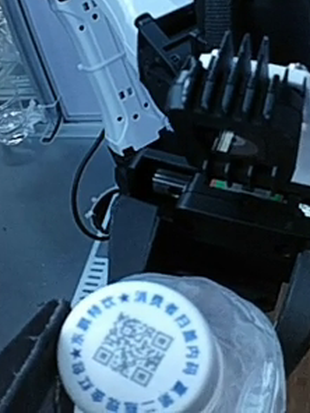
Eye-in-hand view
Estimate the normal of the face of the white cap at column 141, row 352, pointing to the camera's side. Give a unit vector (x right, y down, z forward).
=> x=-0.11, y=-0.44, z=-0.89
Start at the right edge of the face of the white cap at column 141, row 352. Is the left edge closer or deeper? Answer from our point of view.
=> Deeper.
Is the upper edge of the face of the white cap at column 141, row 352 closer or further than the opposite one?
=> Further.
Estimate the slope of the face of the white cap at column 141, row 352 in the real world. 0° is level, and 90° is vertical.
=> 16 degrees.
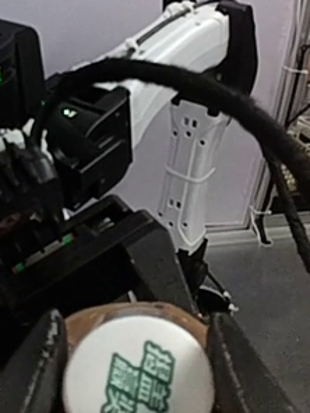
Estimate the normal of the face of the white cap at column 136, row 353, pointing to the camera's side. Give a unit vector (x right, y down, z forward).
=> x=0.13, y=-0.48, z=-0.87
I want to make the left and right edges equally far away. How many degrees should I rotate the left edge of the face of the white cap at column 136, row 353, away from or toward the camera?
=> Turn it 6 degrees away from the camera.
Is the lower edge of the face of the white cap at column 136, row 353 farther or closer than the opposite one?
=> Closer.
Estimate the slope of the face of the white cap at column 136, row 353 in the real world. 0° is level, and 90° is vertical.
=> 29 degrees.
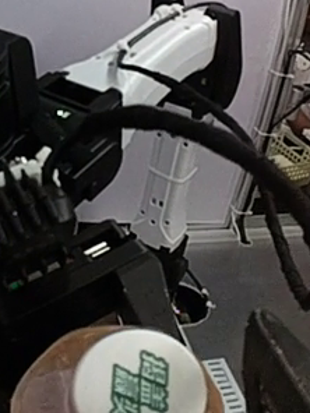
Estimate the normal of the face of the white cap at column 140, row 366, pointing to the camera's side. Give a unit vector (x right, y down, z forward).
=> x=0.30, y=-0.68, z=-0.67
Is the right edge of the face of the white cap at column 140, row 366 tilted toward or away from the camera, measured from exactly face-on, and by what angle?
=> 19 degrees away.
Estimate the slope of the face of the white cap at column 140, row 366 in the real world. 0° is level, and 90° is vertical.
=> 15 degrees.
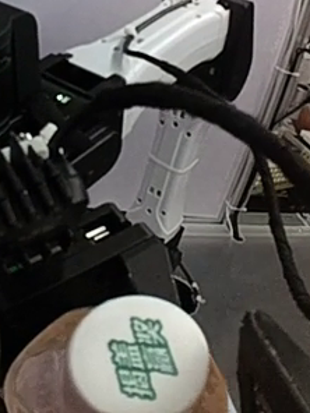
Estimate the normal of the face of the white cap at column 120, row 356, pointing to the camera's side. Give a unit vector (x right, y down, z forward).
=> x=0.22, y=-0.63, z=-0.75
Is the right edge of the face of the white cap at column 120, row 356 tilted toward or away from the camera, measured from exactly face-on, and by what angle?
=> 11 degrees away.
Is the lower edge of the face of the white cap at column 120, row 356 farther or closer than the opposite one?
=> Closer.
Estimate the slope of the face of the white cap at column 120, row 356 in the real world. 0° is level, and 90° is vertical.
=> 17 degrees.
